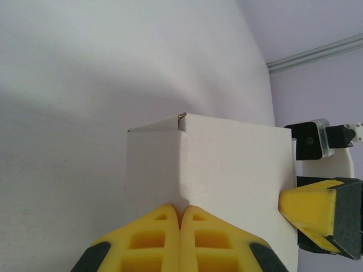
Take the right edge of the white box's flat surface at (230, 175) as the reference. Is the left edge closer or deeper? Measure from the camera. closer
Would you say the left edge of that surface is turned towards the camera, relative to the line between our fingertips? yes
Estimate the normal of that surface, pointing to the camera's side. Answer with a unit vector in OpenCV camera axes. (0.72, -0.04, -0.69)
